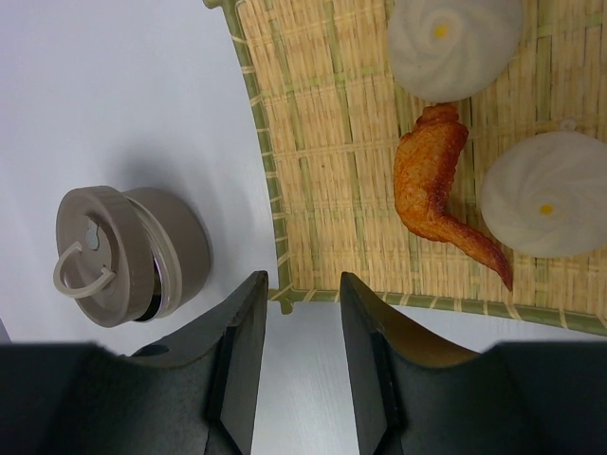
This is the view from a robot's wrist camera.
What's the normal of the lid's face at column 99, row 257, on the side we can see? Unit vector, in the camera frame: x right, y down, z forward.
x=-0.59, y=0.20, z=-0.78
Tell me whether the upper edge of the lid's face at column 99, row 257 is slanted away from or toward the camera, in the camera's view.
toward
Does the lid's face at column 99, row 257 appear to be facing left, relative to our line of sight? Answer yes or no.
yes
